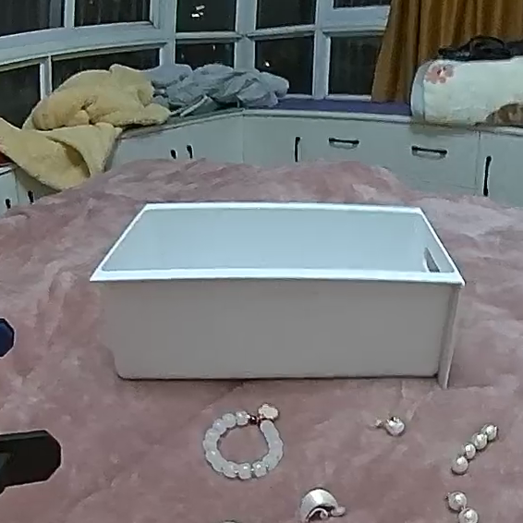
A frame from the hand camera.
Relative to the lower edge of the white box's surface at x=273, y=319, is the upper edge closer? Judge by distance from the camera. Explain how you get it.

Normal (right, down, forward): x=-0.06, y=0.48, z=-0.87
Result: Yes.

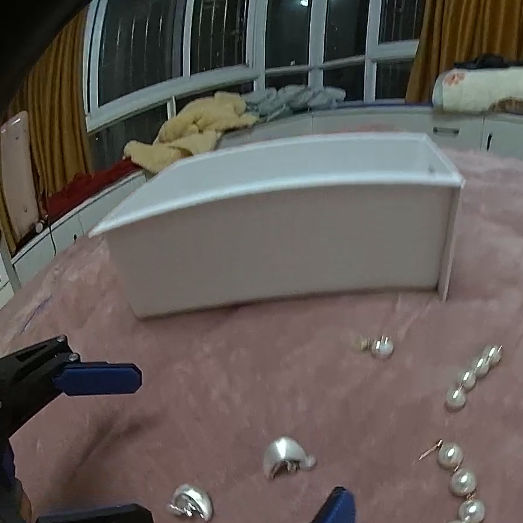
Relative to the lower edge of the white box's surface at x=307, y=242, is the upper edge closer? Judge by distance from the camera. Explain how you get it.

Normal (right, down, forward): x=-0.17, y=0.59, z=-0.79
Result: Yes.

